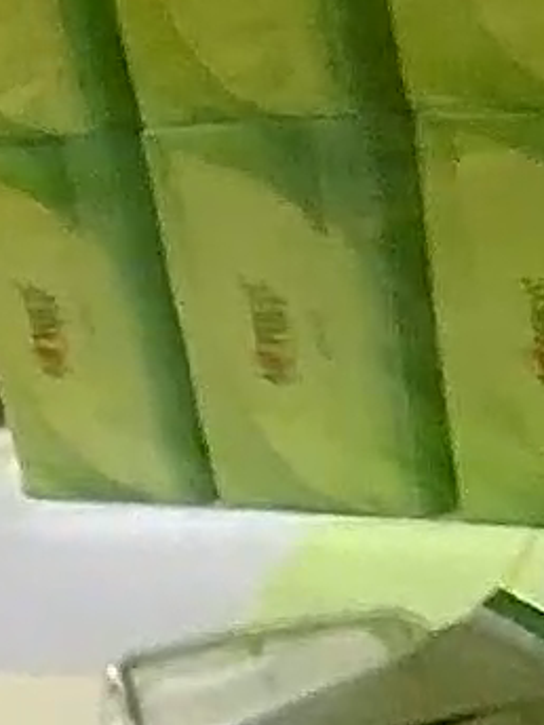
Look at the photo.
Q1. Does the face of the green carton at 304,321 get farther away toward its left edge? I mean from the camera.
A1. Yes.

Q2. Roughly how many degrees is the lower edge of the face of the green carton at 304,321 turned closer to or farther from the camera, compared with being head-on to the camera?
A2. Farther by 21°.

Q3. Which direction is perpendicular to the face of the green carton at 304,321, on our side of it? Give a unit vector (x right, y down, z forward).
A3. [-0.42, 0.35, -0.84]

